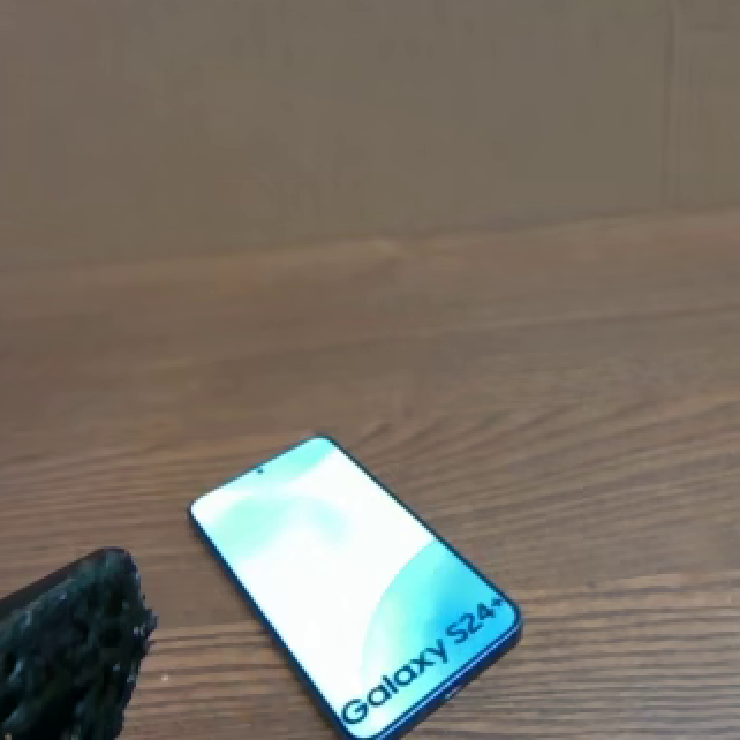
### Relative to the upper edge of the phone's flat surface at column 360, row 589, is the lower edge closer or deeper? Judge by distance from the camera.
closer

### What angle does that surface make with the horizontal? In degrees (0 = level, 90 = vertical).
0°

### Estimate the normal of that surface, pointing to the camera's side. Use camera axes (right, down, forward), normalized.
x=-0.18, y=-0.82, z=-0.54

